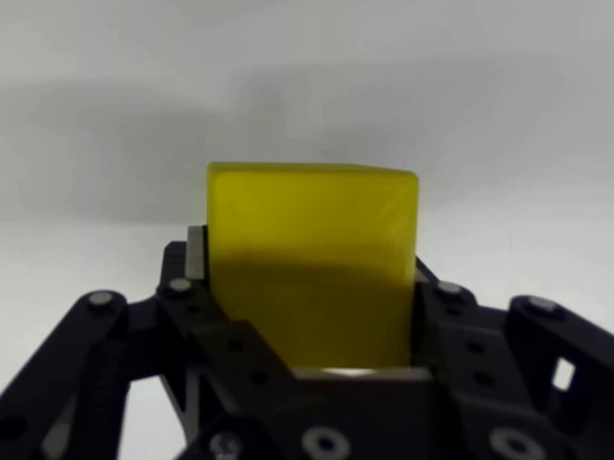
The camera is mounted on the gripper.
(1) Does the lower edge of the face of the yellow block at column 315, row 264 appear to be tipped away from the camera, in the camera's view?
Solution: yes
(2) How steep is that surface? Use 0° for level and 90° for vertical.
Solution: 2°
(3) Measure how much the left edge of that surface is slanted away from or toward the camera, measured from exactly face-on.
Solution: 12° toward
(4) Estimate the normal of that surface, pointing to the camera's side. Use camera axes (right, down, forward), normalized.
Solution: (0.20, 0.15, -0.97)
